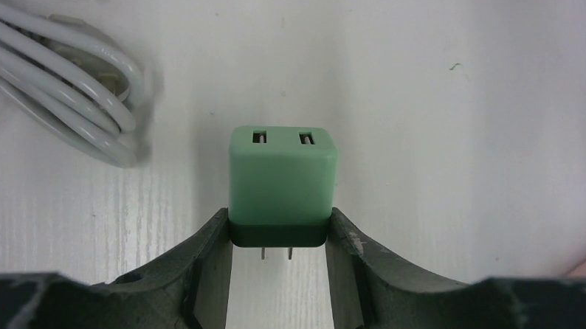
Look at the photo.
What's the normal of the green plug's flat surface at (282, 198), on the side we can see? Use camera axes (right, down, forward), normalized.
(0.09, 0.41, -0.91)
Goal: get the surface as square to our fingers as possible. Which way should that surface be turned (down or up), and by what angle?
Turn it 24° down
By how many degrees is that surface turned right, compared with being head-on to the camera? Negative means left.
4
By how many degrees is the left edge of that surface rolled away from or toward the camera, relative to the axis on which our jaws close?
4° toward the camera
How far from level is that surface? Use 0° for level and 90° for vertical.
29°
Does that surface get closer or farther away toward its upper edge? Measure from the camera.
Closer
